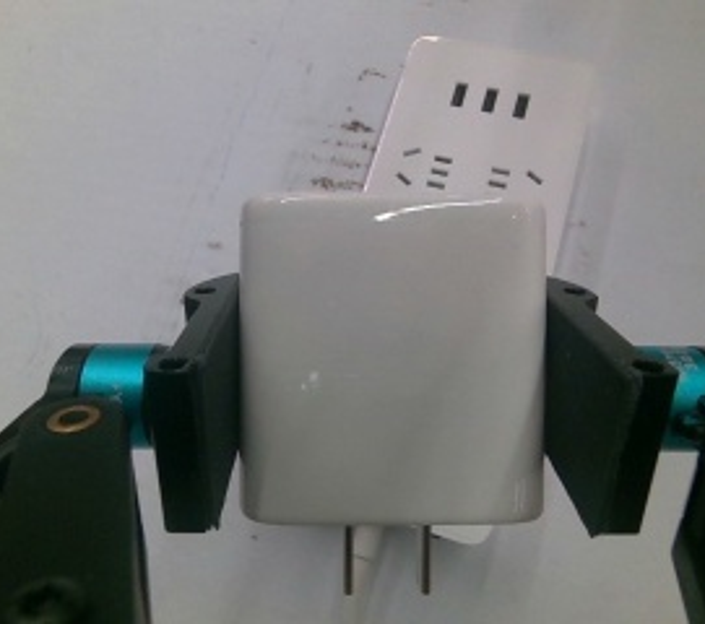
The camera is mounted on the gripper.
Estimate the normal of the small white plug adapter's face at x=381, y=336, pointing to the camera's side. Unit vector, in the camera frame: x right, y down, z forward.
(-0.02, -0.02, -1.00)

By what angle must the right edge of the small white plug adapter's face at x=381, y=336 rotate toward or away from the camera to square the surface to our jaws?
Turn it away from the camera by 3°

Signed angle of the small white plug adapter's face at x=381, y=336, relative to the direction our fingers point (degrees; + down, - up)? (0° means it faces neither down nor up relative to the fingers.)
-19

